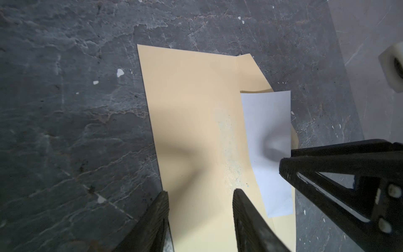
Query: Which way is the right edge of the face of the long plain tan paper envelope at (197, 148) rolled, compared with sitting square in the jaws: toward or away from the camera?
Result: Away from the camera
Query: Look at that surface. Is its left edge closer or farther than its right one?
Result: Closer
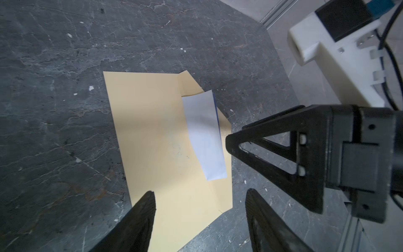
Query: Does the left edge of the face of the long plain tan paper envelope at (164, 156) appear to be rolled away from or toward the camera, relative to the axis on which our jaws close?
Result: Toward the camera
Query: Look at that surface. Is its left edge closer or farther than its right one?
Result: Closer
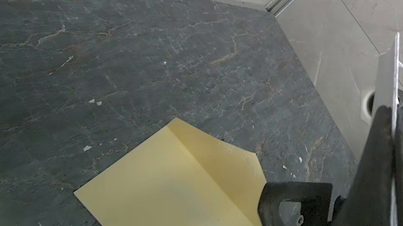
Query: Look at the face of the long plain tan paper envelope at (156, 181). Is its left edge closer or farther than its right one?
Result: Closer
